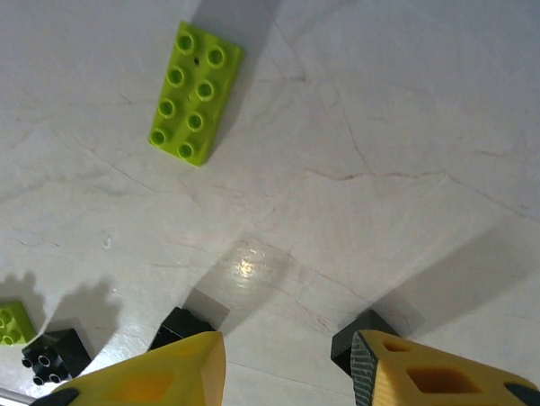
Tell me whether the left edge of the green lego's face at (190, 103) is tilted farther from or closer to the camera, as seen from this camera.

Farther

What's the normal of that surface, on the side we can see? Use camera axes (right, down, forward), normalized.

x=-0.20, y=0.32, z=-0.93

